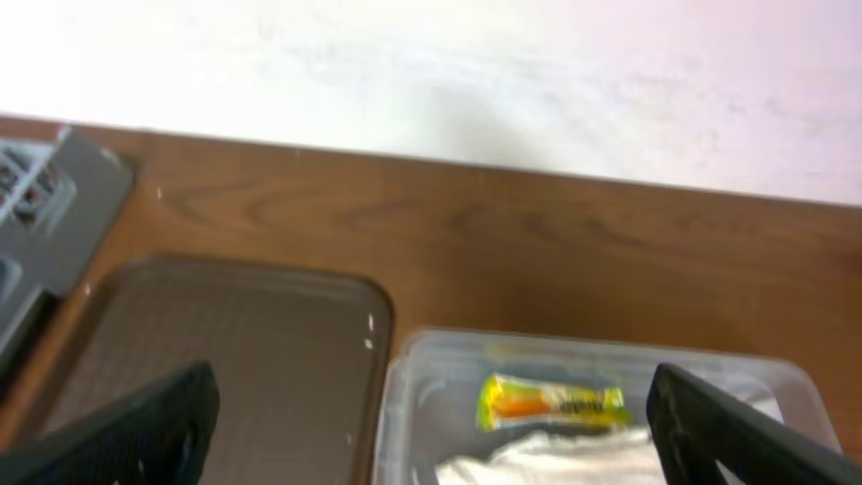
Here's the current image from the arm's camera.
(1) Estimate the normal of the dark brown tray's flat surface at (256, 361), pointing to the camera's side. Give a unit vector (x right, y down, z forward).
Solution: x=0.06, y=-0.53, z=-0.85
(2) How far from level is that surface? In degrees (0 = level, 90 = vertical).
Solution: 1 degree
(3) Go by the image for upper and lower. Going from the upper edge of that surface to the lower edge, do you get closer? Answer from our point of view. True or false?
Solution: true
